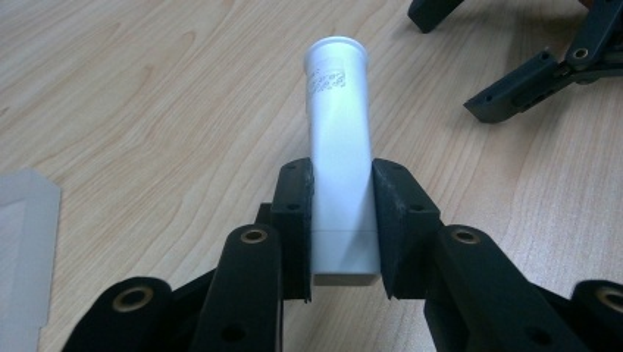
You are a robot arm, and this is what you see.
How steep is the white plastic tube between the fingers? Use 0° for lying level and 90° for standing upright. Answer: 9 deg
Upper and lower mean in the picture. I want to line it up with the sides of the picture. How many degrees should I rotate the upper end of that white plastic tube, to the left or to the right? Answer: Turn it 3 deg to the right
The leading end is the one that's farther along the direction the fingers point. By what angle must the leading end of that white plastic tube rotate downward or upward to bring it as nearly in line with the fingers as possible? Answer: Turn it 51 deg downward
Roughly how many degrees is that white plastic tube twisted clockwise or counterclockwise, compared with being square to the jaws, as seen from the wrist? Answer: 2 deg counterclockwise
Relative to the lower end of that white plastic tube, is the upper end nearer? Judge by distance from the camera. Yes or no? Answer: No
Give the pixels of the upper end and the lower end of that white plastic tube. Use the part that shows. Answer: (332, 37) and (346, 285)
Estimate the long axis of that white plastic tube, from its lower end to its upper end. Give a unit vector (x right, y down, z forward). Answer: [-0.02, -0.93, 0.37]
